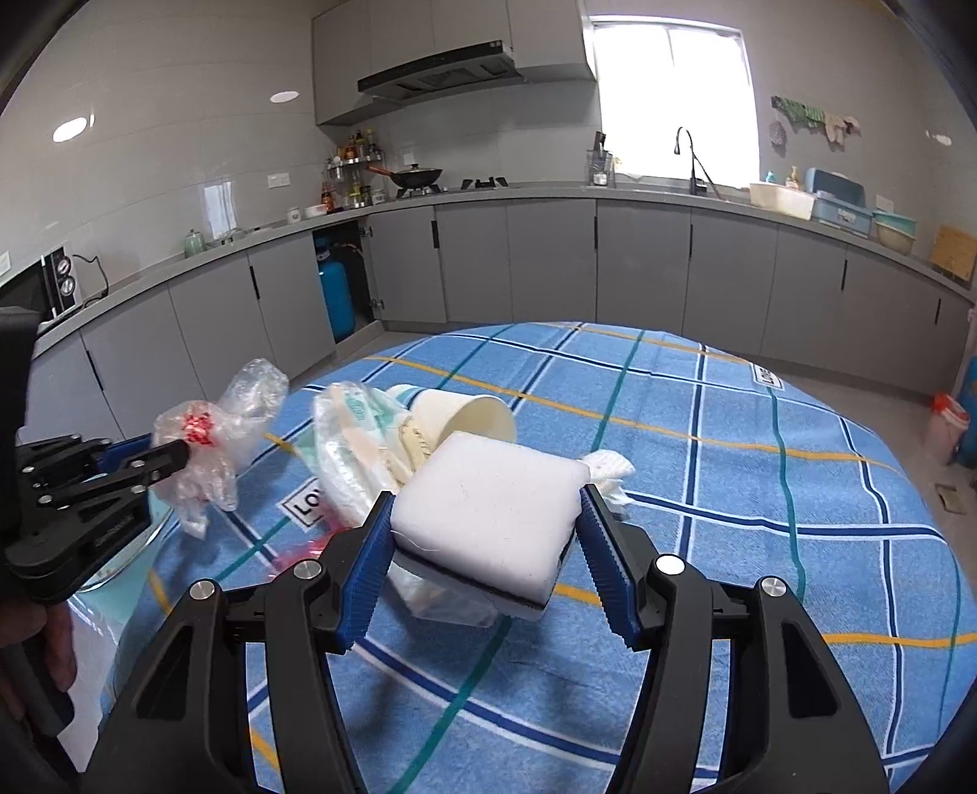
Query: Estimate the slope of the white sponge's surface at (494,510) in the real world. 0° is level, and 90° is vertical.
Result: 6 degrees.
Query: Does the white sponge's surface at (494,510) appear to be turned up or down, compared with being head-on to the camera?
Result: Up.
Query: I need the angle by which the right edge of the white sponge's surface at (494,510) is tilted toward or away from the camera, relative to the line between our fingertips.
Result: 0 degrees.
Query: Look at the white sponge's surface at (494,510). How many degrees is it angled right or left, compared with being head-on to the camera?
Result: 2 degrees right.
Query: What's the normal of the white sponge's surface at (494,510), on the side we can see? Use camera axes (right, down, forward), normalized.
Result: x=0.01, y=-0.84, z=-0.54
